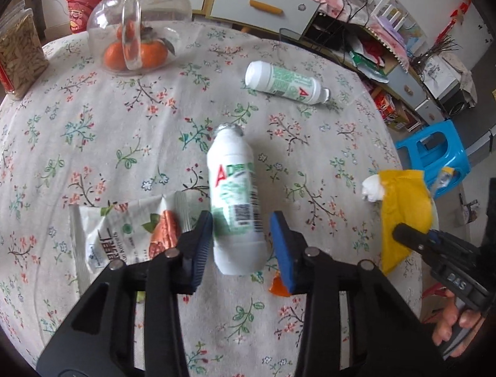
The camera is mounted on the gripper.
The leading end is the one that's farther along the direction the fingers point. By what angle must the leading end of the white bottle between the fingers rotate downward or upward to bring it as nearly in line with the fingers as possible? Turn it 52° downward
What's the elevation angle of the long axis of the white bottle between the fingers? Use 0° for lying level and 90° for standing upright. 0°
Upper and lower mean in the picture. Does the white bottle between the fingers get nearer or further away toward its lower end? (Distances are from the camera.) Nearer
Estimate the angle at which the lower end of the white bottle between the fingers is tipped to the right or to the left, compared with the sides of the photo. 5° to the right
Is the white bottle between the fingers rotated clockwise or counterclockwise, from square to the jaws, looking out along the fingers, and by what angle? 7° counterclockwise
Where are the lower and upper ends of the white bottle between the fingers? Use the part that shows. (241,275) and (227,123)
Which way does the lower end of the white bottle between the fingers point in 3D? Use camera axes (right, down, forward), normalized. [0.11, 0.95, -0.28]
